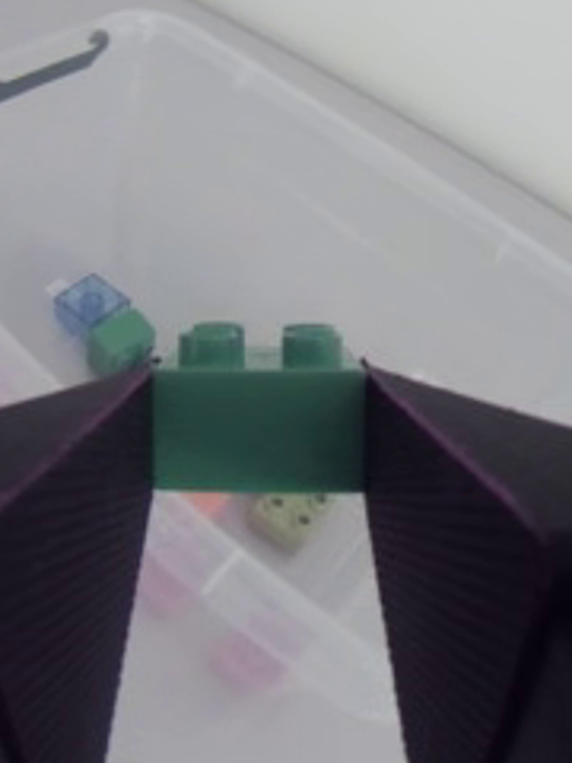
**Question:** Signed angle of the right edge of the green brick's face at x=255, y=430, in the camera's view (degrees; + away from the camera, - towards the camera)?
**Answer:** -2

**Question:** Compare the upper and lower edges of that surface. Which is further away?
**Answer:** lower

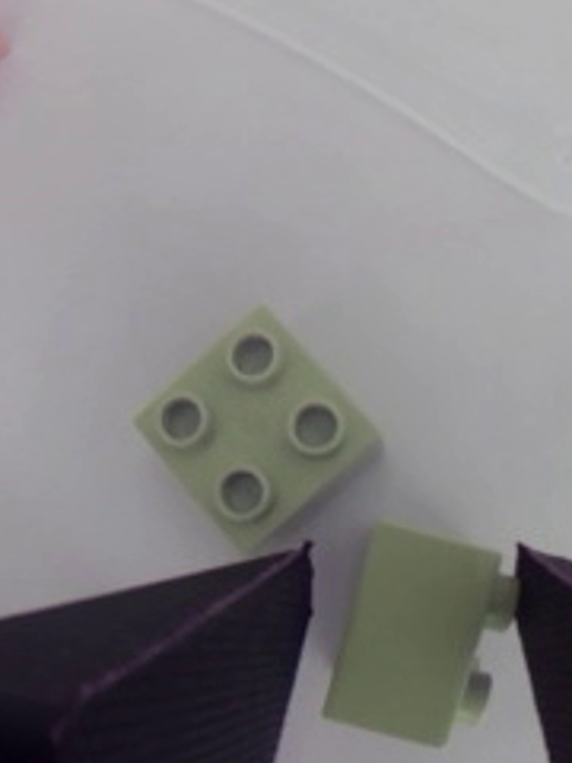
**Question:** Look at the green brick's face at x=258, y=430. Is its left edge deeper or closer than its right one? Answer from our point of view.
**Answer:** deeper

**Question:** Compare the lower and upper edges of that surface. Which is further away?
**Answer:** upper

